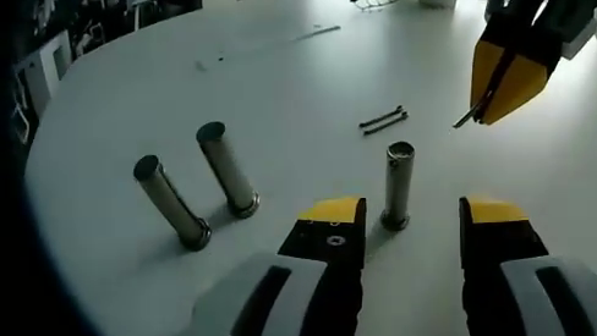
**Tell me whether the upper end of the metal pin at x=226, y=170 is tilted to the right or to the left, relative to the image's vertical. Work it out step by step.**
Ends: upper x=204, y=124; lower x=252, y=214
Result: left

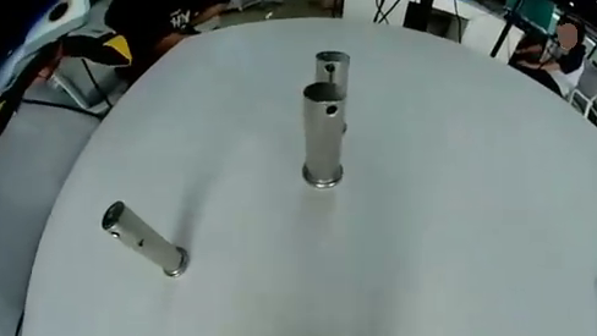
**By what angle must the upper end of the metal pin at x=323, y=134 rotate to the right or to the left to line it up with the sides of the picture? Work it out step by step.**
Ends: upper x=326, y=82; lower x=321, y=187
Result: turn it left by 3°

